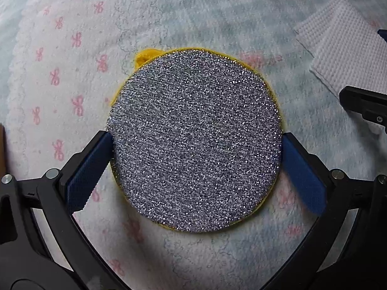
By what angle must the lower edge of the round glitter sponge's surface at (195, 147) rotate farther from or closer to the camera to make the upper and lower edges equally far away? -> turn it 2 degrees closer to the camera
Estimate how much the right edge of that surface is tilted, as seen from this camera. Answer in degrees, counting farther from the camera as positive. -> -2
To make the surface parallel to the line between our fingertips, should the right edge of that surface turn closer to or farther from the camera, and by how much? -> turn it 2 degrees farther from the camera
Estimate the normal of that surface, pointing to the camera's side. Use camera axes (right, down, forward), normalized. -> (-0.04, 0.02, -1.00)
